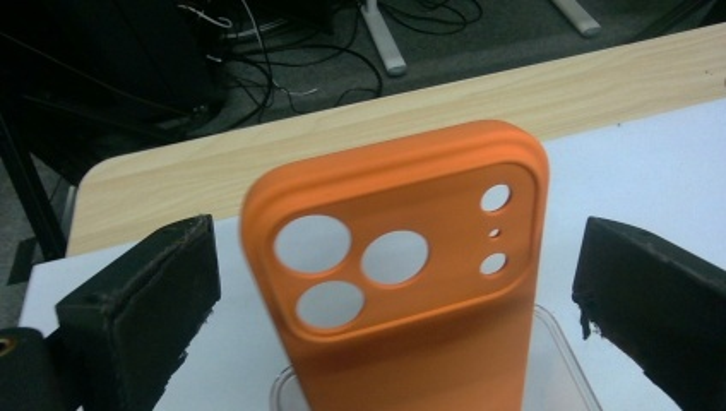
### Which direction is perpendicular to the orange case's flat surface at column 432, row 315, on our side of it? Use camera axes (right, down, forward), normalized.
(0.19, 0.45, -0.87)

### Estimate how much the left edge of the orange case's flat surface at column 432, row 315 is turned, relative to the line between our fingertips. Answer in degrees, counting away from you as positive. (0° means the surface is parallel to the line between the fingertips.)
-11

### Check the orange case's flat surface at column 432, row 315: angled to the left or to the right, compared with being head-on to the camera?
right

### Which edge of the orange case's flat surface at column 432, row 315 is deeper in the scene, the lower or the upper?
lower

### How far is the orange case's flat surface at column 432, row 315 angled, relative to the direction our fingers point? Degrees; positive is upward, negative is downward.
-8

